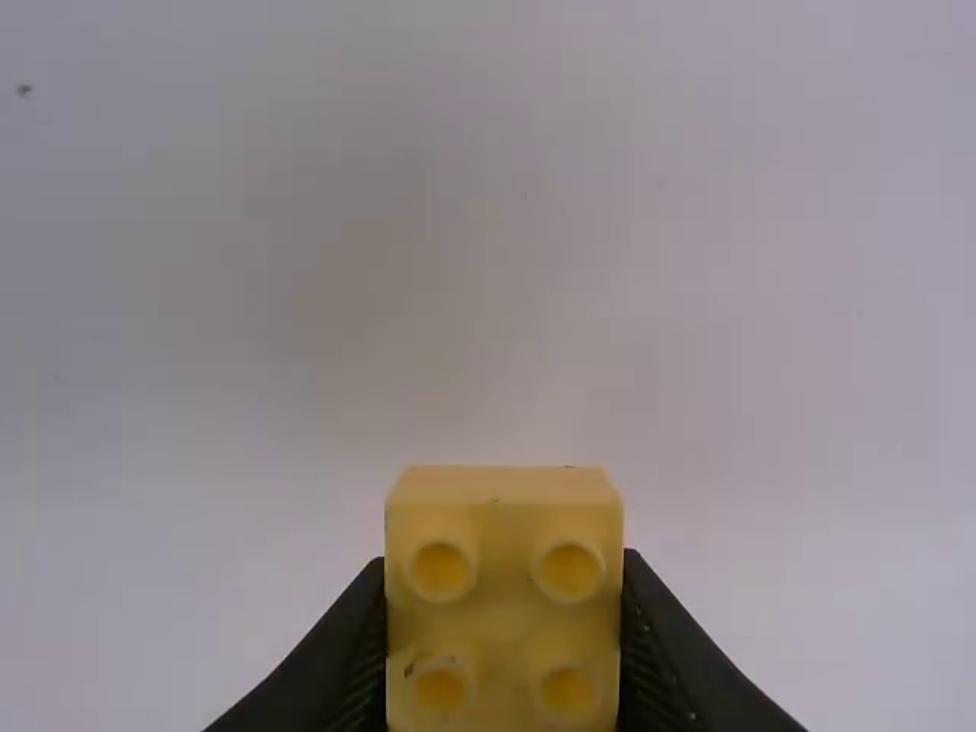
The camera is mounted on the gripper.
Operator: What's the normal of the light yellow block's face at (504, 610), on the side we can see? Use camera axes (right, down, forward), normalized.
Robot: x=0.01, y=-0.04, z=-1.00
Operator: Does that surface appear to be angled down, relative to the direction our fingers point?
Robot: no
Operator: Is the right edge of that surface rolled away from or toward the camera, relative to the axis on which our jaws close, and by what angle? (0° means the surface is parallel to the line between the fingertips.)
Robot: away from the camera by 2°
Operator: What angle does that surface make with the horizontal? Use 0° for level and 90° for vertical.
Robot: 20°
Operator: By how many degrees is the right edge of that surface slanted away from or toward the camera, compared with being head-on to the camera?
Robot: away from the camera by 3°
